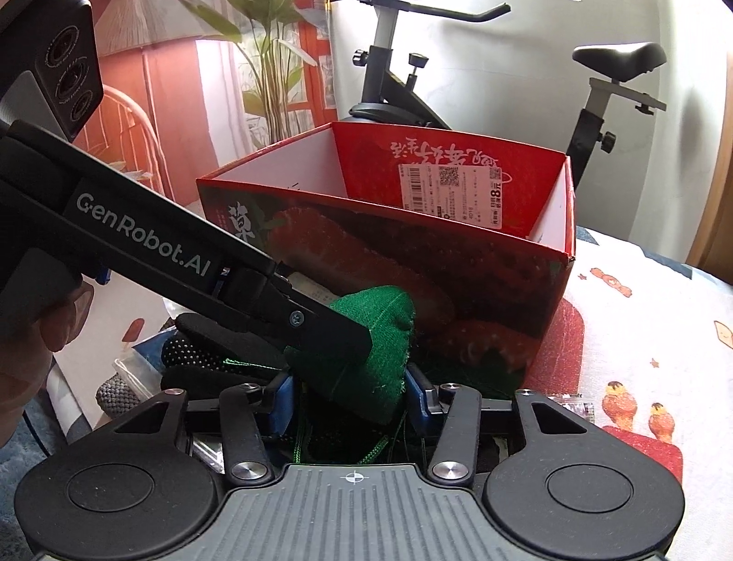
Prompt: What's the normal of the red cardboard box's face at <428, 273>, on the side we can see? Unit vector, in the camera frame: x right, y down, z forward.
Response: x=-0.51, y=0.54, z=-0.67

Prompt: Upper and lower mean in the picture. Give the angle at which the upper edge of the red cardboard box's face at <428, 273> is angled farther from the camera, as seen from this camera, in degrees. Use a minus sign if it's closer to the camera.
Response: -35

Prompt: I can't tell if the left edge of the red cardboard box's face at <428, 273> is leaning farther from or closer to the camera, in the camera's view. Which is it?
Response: Farther.

